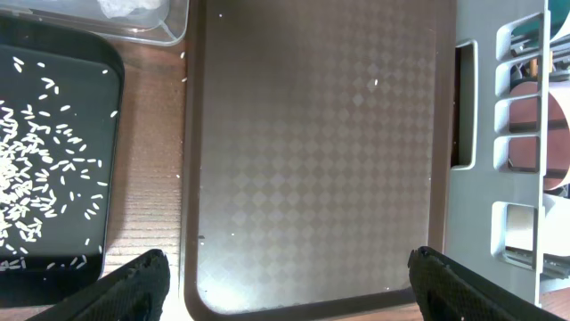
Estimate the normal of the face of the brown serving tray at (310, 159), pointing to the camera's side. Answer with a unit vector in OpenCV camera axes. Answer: [0.33, 0.02, -0.94]
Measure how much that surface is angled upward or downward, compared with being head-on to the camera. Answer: 1° downward
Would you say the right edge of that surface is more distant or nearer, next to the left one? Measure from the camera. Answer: more distant
